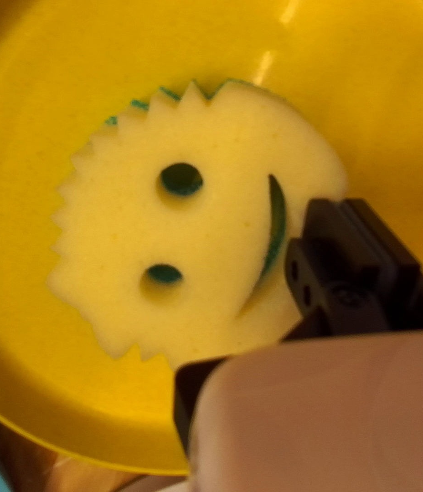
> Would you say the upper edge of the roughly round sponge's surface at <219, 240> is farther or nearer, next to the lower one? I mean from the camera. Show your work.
Normal (right, down, forward): (0.09, 0.28, -0.95)
Result: Nearer.
